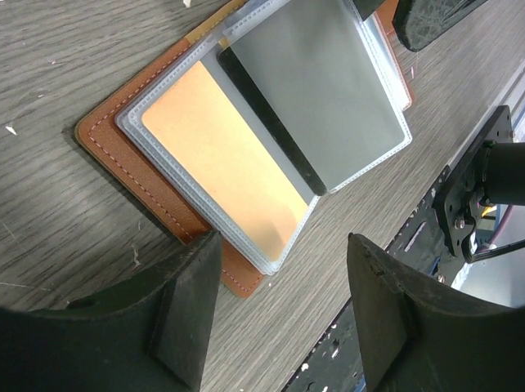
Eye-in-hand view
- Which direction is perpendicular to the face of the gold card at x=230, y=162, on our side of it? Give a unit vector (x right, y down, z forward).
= [0.65, 0.05, -0.76]
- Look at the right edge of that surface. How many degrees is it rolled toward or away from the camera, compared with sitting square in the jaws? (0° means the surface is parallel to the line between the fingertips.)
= 45 degrees away
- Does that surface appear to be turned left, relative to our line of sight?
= no
